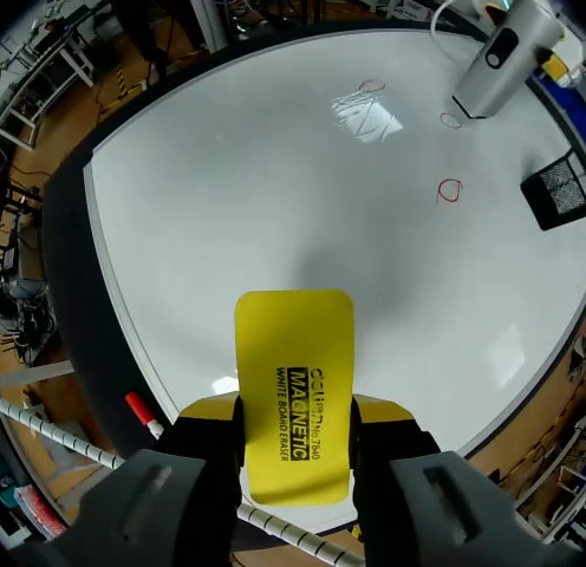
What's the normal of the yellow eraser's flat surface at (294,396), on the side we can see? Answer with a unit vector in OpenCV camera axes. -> [-0.01, -0.14, -0.99]
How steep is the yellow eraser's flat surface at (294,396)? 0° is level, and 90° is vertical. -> 3 deg
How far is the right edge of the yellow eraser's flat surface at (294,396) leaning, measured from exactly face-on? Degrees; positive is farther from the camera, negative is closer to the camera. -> 0
